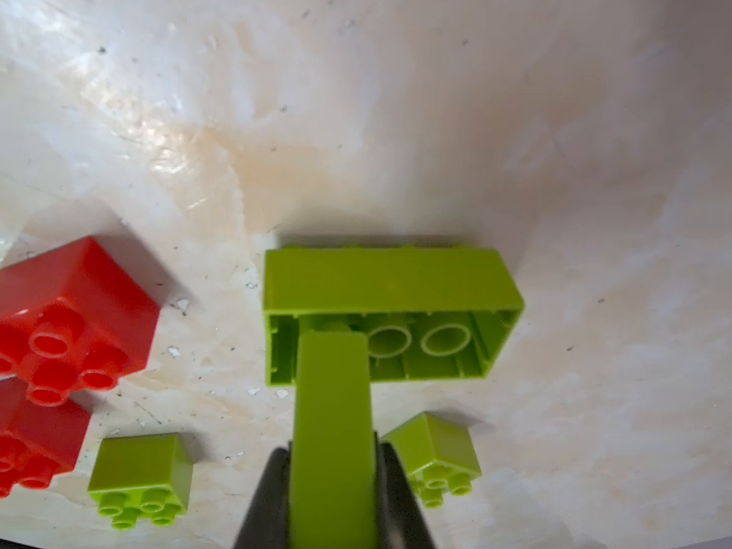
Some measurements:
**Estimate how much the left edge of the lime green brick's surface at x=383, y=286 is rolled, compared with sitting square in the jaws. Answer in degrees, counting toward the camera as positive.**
3

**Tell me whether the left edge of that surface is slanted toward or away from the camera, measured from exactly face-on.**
Toward

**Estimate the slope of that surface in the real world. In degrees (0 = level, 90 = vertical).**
89 degrees

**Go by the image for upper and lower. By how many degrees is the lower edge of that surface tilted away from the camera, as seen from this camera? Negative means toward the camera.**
-41

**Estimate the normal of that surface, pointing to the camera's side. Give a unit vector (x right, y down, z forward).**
(0.12, -0.67, -0.73)

